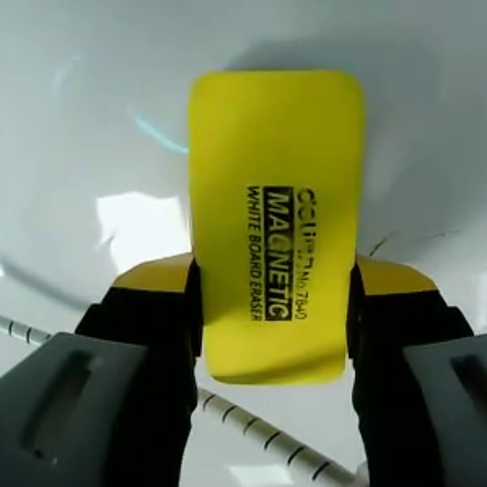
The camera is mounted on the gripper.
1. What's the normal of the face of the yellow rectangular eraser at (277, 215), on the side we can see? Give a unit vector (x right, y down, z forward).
x=-0.08, y=0.29, z=-0.95
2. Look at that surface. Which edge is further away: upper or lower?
Lower
